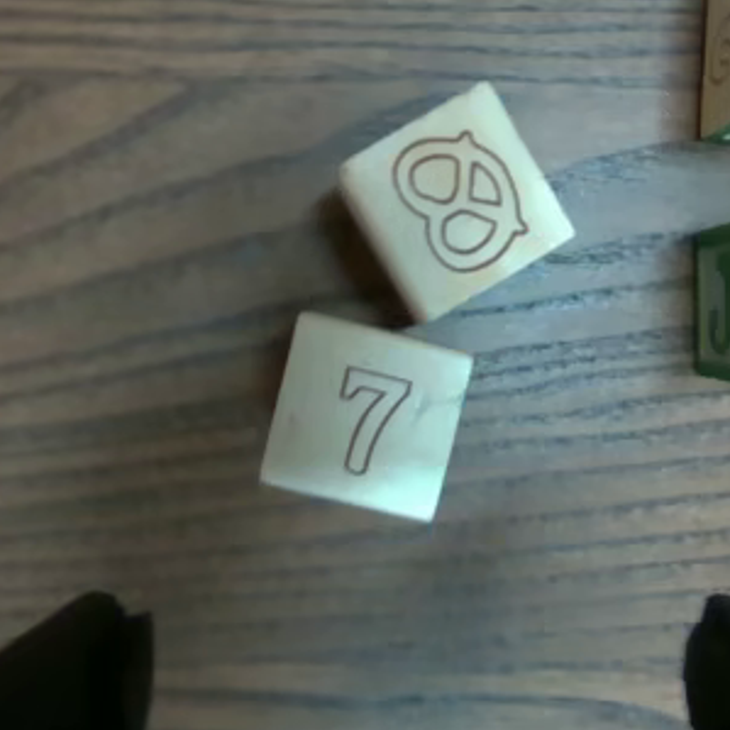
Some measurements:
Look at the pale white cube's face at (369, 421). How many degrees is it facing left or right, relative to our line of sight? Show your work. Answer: Normal (right, down, forward): (-0.02, 0.06, -1.00)
Result: 1 degree left
